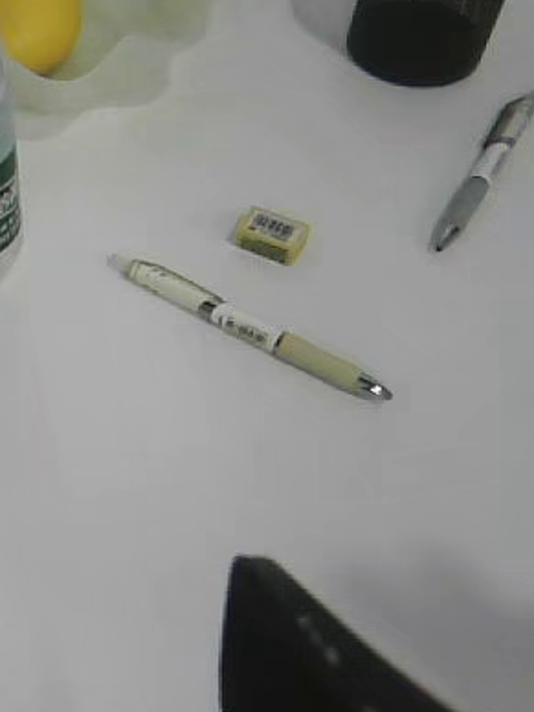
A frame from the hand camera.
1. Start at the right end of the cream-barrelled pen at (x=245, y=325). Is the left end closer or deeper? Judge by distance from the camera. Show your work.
Ends: left (x=110, y=256); right (x=389, y=400)
Axis, right to left (right, down, forward): [-0.86, -0.47, 0.19]
Result: deeper
